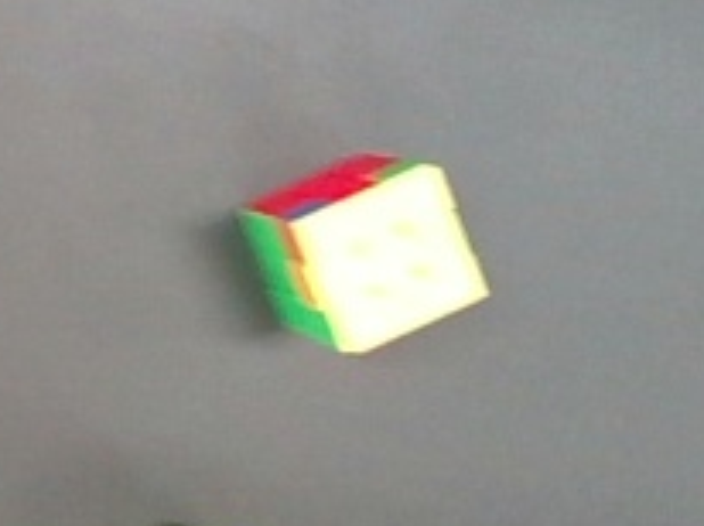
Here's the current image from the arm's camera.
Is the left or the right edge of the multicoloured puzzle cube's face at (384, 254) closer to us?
The left edge
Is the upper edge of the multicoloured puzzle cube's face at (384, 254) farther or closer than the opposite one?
Closer
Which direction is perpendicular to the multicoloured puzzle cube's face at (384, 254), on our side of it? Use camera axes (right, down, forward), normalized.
x=0.43, y=0.14, z=-0.89
